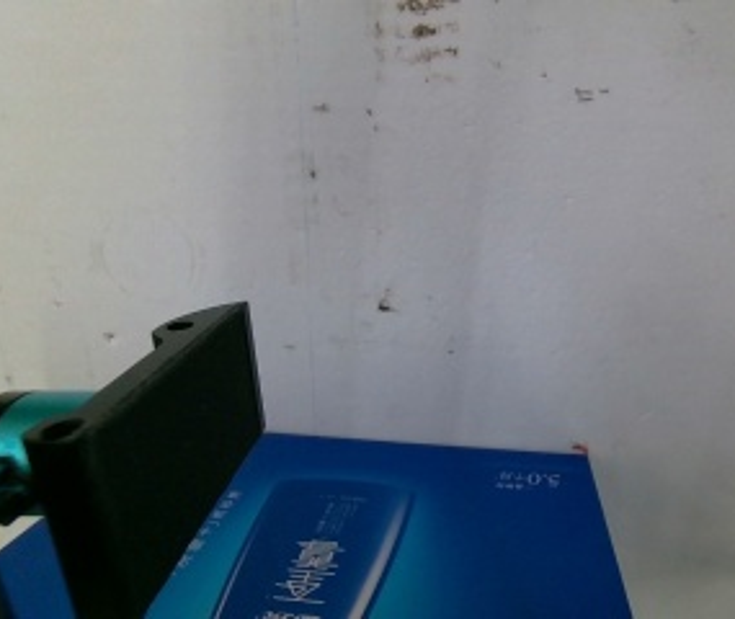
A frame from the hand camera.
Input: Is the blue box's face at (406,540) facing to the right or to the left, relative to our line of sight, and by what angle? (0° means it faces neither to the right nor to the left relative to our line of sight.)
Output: 2 degrees right
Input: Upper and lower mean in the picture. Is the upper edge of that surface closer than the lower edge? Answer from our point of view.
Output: no
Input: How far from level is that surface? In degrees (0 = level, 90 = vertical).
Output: 89 degrees
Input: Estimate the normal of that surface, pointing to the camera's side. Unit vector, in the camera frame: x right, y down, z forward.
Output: [0.02, -0.96, -0.27]
